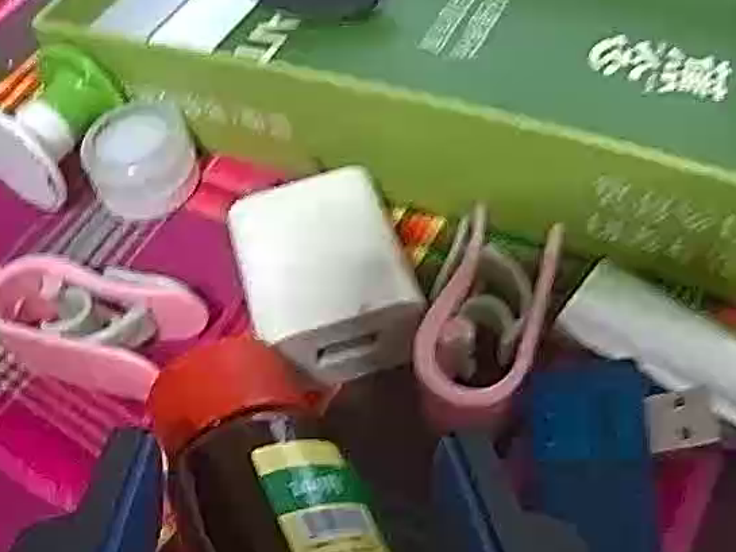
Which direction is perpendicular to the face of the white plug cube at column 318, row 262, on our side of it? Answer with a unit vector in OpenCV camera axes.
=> [-0.15, -0.61, -0.78]
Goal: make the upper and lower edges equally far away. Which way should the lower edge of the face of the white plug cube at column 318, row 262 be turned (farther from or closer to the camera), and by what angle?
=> Turn it farther from the camera by 39 deg
